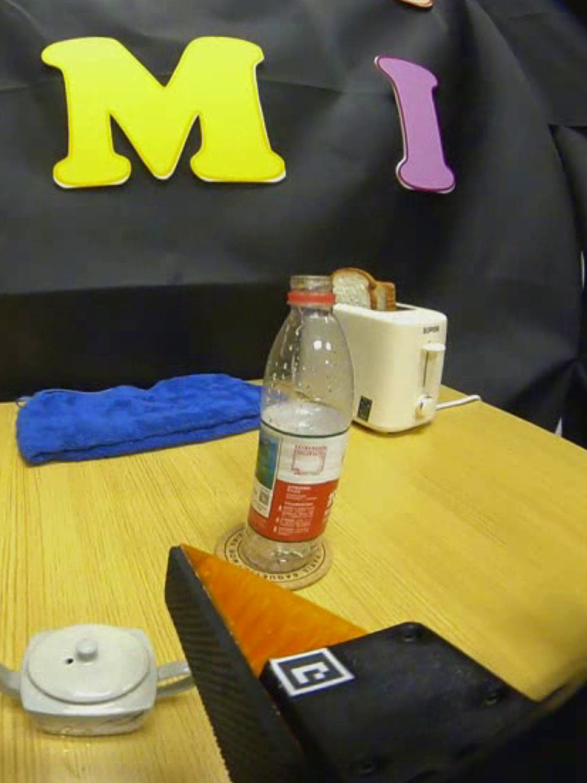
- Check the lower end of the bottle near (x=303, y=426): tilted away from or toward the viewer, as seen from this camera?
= Away from the viewer
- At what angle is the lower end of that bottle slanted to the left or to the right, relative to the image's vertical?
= To the left by 7°
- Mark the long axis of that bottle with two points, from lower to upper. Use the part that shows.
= (x=273, y=574) and (x=311, y=275)
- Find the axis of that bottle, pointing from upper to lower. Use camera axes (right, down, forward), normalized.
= x=-0.08, y=0.98, z=0.17
